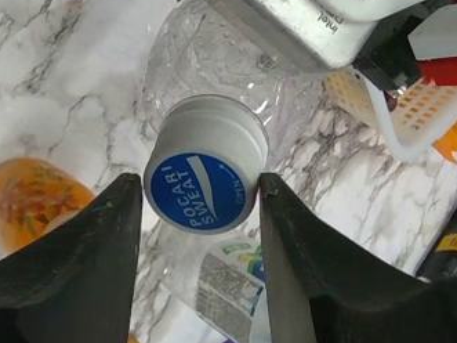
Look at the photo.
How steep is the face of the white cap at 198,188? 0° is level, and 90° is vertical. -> 49 degrees
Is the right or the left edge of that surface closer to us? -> the right edge
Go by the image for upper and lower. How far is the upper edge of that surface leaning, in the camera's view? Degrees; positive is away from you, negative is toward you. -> -38
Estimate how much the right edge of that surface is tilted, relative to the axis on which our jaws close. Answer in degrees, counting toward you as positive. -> 10
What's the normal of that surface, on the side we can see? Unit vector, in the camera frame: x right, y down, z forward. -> (-0.16, 0.57, -0.80)
